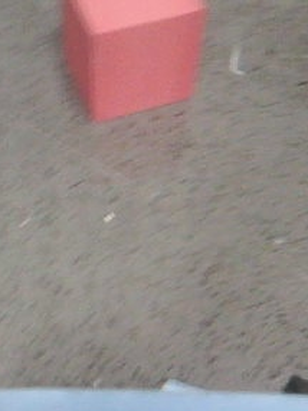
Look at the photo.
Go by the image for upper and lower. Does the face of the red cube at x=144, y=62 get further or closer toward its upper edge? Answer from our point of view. closer
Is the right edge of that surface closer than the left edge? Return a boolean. false
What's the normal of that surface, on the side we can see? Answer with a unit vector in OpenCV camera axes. x=0.34, y=0.74, z=-0.57
